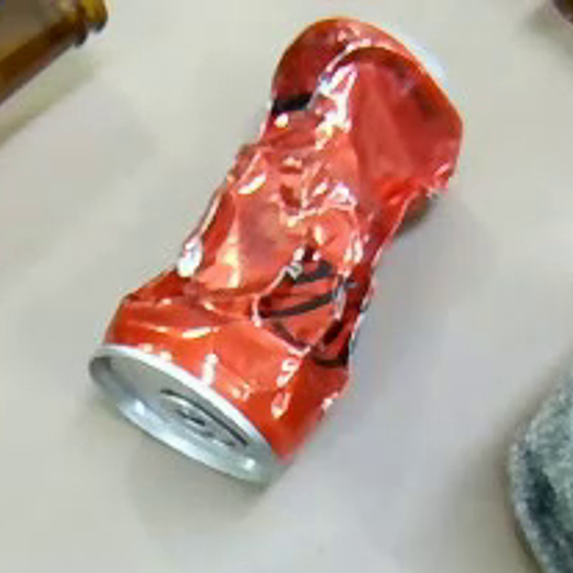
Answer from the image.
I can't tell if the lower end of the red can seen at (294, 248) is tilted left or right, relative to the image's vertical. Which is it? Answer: Left.
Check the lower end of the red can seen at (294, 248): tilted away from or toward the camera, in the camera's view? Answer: Toward.
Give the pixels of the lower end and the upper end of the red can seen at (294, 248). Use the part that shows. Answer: (184, 456) and (402, 40)
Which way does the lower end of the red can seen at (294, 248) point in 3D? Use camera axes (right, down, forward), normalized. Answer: [-0.40, 0.75, -0.52]
